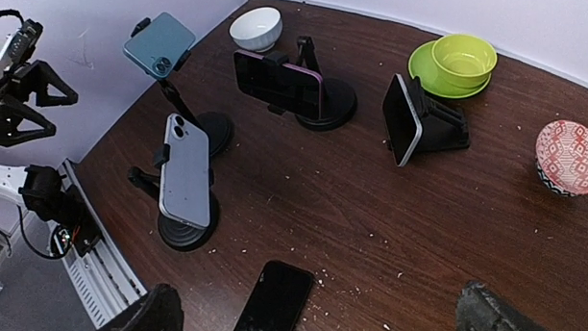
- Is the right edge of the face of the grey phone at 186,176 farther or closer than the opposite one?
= farther
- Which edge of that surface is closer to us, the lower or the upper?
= lower
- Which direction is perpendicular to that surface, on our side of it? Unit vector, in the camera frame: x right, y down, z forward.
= x=0.84, y=-0.39, z=-0.37
